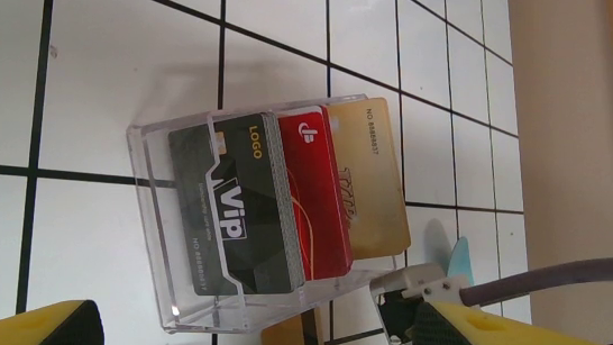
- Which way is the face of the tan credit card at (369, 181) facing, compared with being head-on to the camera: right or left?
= Right
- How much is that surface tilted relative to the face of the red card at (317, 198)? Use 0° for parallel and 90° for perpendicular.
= 8 deg
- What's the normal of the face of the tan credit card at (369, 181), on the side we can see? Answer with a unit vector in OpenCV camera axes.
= (0.18, 0.03, -0.98)
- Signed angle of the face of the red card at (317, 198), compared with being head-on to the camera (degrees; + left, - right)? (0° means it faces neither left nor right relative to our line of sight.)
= -4
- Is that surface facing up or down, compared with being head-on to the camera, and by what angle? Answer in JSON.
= {"direction": "down", "degrees": 6}
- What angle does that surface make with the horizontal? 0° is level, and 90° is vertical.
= 46 deg
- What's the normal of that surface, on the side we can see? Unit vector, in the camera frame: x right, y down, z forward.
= (0.04, 0.05, -1.00)
